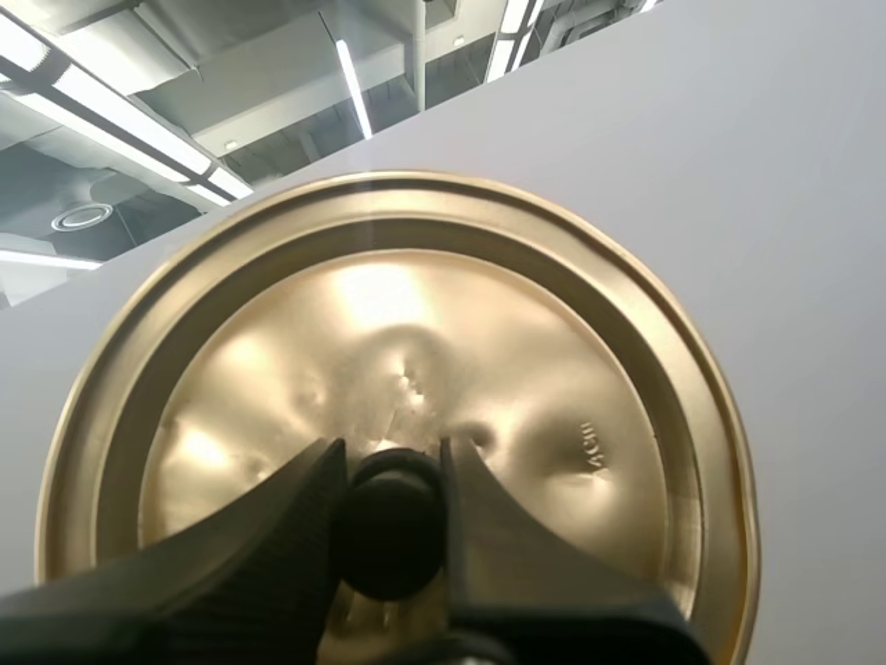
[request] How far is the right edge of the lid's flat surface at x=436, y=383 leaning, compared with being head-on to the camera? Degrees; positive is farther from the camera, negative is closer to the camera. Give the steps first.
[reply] Normal (right, down, forward): x=-0.05, y=-0.13, z=-0.99
Result: -4
